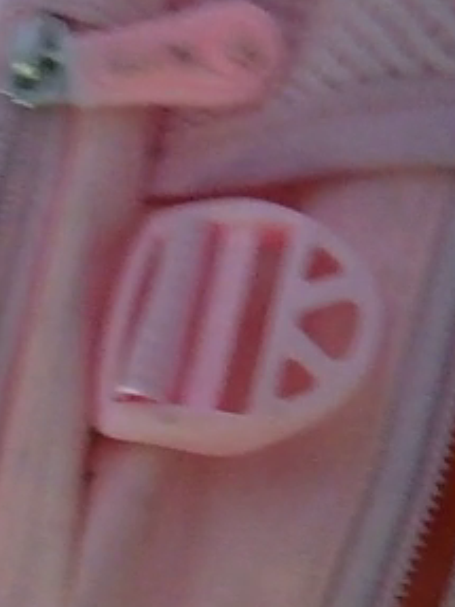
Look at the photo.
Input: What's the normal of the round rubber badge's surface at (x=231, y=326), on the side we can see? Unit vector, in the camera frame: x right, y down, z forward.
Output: [-0.09, -0.31, -0.95]
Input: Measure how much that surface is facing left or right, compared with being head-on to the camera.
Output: left by 5 degrees
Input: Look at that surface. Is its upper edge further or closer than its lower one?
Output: further
